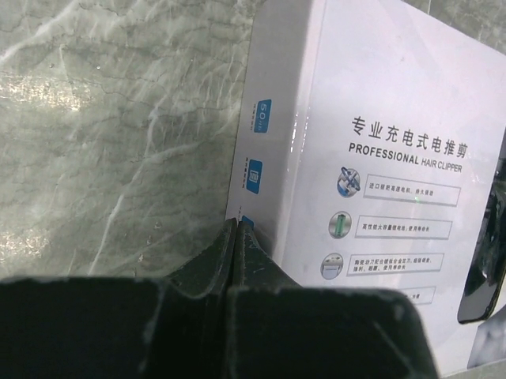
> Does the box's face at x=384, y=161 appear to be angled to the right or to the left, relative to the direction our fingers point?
To the right
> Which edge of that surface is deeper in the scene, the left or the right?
The right edge
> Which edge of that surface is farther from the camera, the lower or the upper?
The lower edge
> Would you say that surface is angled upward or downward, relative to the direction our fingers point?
Upward
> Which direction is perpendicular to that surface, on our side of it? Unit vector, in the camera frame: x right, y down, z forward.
(0.40, 0.16, -0.90)
